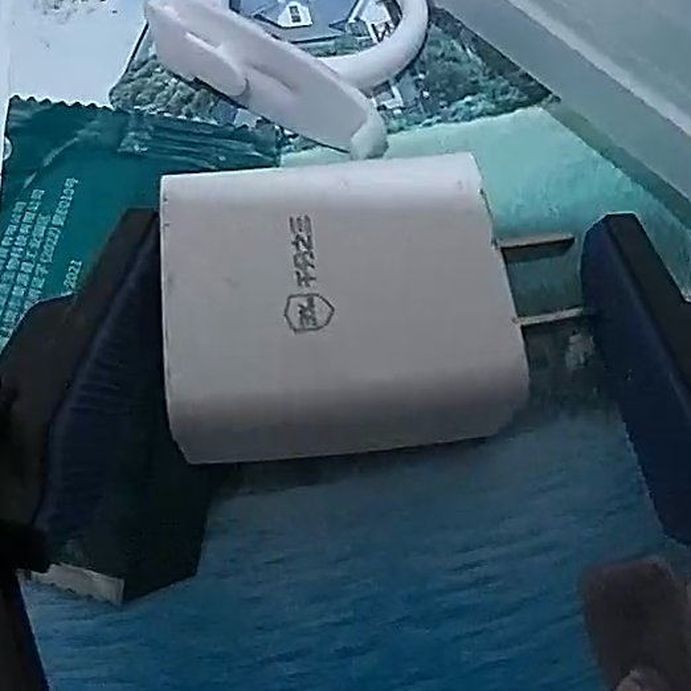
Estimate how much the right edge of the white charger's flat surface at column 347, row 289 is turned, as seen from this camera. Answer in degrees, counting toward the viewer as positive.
3
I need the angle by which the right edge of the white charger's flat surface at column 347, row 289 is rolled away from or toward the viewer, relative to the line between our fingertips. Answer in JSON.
{"direction": "toward", "degrees": 2}
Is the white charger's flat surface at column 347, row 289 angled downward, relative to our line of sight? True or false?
false
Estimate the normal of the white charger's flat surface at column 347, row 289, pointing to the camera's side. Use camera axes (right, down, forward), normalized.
(-0.05, -0.32, -0.95)
